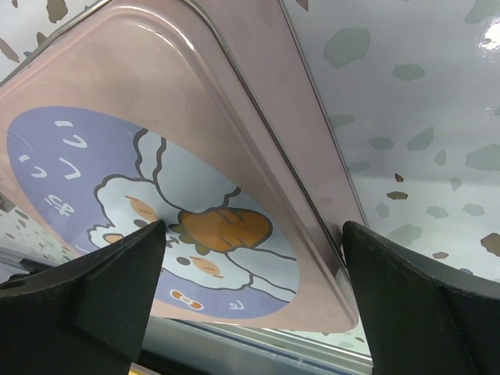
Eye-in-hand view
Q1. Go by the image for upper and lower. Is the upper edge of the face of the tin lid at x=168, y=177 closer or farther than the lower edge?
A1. Closer

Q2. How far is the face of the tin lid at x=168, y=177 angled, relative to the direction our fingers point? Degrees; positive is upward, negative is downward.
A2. 6

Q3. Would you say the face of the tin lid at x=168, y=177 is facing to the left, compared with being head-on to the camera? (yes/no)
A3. Yes

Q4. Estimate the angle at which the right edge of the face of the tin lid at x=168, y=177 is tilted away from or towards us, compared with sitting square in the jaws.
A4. Towards by 20°

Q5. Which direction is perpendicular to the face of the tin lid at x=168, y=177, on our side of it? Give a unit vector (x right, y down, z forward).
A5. x=-0.36, y=0.65, z=-0.67

